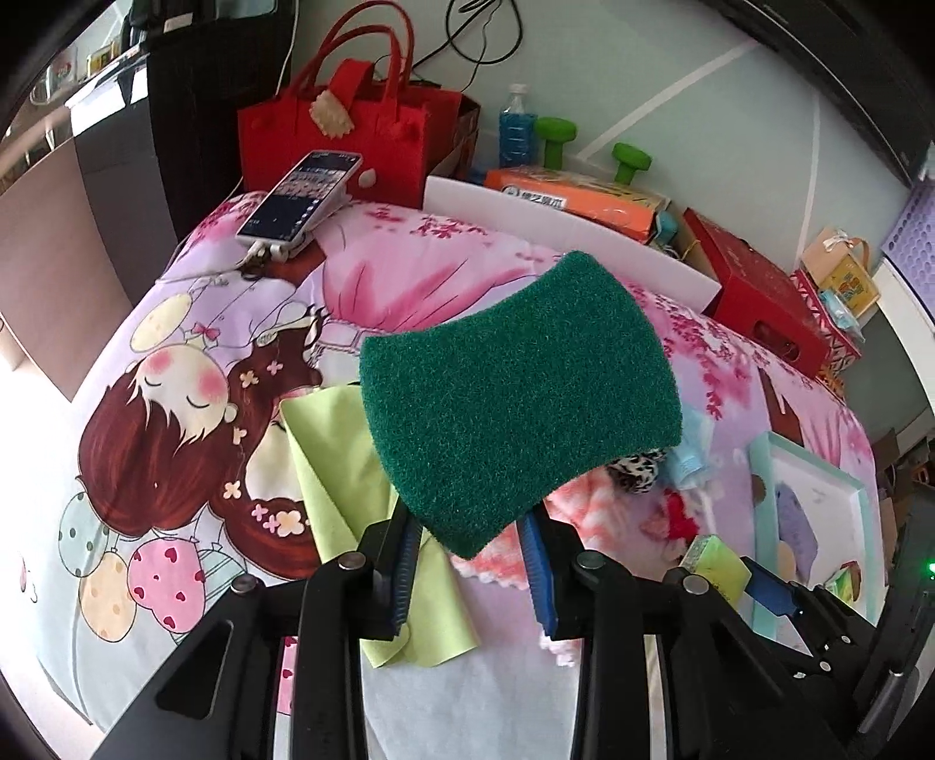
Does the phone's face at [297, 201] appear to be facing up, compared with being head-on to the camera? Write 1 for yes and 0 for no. 1
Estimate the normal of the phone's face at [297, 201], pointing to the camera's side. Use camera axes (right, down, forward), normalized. (0.15, -0.38, -0.91)
